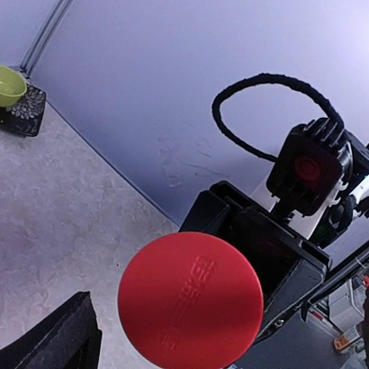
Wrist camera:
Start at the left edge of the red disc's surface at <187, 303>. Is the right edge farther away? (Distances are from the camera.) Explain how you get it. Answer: Normal (right, down, forward): x=-0.16, y=-0.30, z=-0.94
Result: No.
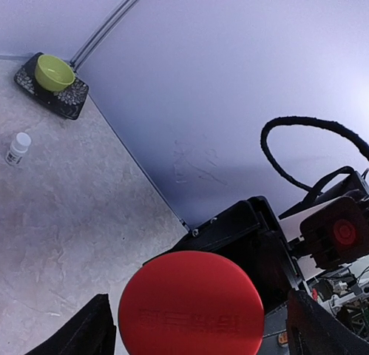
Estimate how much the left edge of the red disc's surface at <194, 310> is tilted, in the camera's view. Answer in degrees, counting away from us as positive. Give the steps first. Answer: Normal (right, down, forward): x=-0.13, y=-0.29, z=-0.95
Result: 5
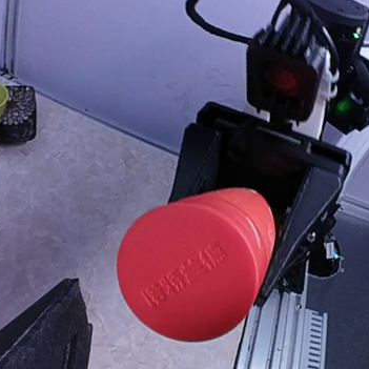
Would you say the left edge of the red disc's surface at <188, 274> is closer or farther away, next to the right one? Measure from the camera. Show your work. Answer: Normal (right, down, forward): x=-0.28, y=0.02, z=-0.96
Result: Farther away.
